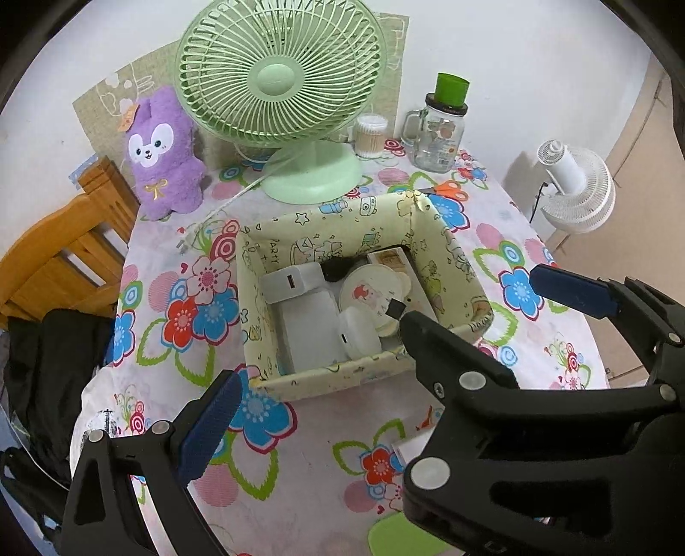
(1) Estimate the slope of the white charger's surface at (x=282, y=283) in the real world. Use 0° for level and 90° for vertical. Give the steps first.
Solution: Normal (right, down, forward): x=-0.20, y=0.14, z=-0.97
Up: x=0.01, y=-0.52, z=-0.86
Result: 41°.
